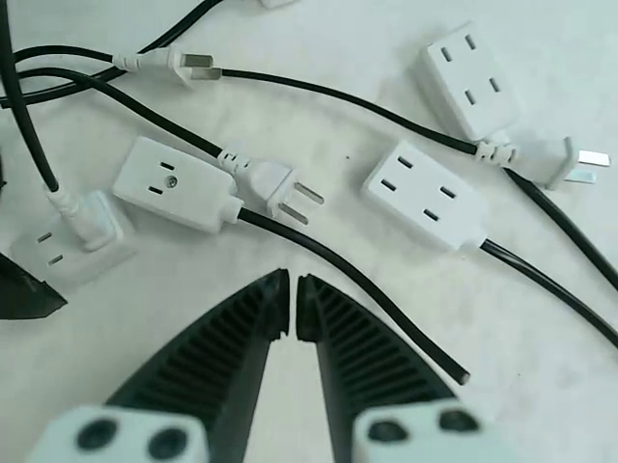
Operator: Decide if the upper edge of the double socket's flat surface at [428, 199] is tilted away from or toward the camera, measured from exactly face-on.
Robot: Away from the camera.
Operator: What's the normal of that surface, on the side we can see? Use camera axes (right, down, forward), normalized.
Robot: x=-0.02, y=-0.17, z=-0.99
